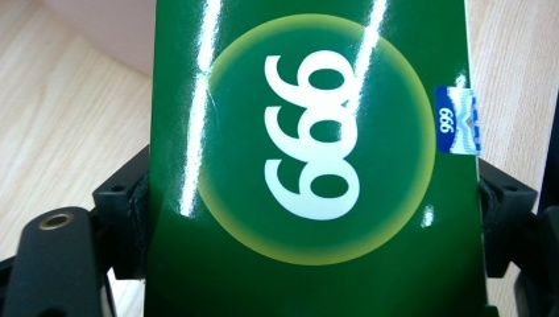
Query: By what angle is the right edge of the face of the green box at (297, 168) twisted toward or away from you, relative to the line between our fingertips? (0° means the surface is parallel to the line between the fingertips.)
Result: 0°
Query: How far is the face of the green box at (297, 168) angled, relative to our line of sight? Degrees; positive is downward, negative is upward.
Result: -3
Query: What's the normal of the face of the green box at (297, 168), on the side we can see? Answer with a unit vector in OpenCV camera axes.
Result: (-0.01, -0.08, -1.00)
